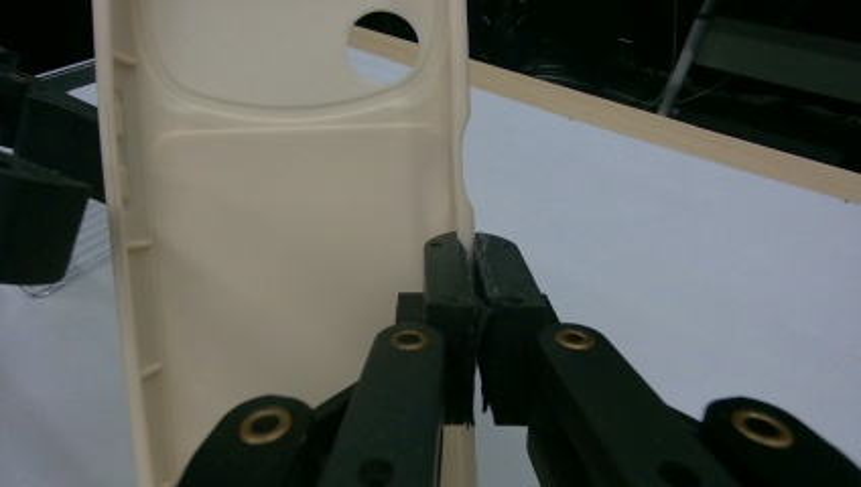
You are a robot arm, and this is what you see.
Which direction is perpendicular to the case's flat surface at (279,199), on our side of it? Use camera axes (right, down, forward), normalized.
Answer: [0.00, 0.08, -1.00]
